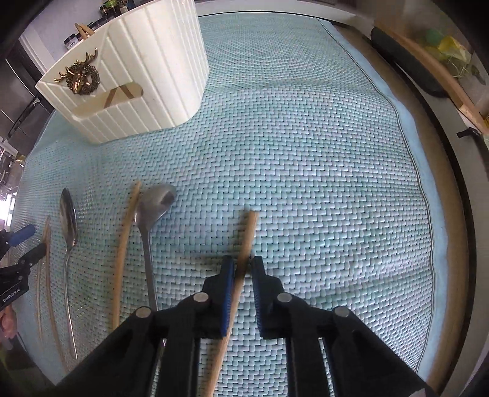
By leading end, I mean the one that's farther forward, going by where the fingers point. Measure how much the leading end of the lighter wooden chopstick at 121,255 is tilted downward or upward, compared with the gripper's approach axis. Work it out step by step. Ends: upper 139,180; lower 115,330
Axis, lower to upper (right, down, forward): (0.12, -0.93, 0.35)
Fingers: (-0.02, -0.19, 0.98)
Result: 59 deg up
